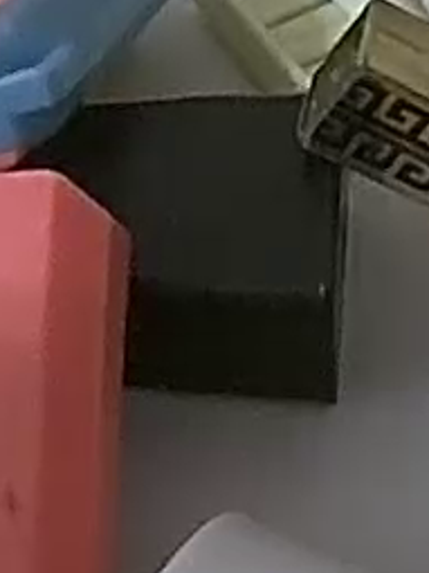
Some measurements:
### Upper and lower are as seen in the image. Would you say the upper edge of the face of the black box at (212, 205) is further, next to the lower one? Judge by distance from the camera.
Yes

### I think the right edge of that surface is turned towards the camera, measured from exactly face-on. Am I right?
Yes

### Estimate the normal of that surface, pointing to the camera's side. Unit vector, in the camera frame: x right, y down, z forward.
x=-0.13, y=-0.59, z=-0.80

